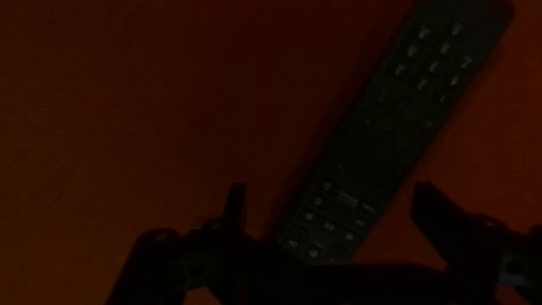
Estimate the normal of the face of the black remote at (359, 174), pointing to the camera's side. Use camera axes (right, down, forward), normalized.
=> (0.01, 0.14, -0.99)
